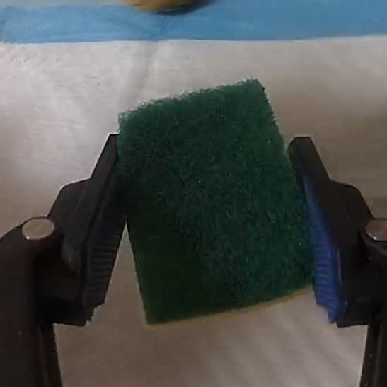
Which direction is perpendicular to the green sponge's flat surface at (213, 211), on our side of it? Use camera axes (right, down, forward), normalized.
(-0.18, -0.28, -0.94)
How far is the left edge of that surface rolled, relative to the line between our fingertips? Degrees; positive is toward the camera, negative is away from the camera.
-9
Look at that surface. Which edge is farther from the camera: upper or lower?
Upper
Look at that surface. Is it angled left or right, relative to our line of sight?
Left
